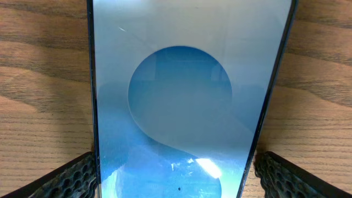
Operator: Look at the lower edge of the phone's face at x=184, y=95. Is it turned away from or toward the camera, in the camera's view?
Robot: away
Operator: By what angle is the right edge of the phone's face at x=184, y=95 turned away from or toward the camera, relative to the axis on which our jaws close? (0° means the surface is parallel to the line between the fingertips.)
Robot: 1 degree away
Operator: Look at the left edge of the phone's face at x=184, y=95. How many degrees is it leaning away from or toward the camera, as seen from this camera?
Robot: 4 degrees toward
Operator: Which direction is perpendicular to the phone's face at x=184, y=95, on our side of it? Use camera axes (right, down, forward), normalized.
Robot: x=0.01, y=0.31, z=-0.95
